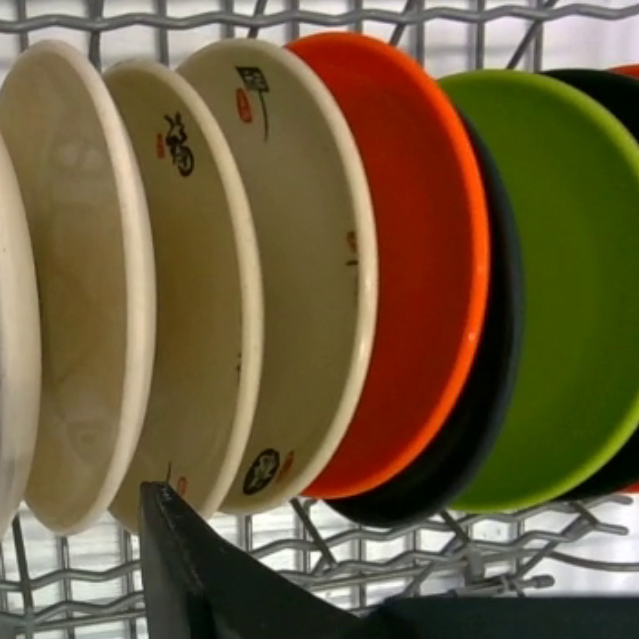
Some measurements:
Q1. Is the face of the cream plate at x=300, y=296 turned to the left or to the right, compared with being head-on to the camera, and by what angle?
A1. 50 degrees left

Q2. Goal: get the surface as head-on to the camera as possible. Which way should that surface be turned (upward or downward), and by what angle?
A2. turn it 1 degree down

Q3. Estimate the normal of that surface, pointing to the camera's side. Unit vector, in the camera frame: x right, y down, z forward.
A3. [-0.75, 0.01, -0.67]

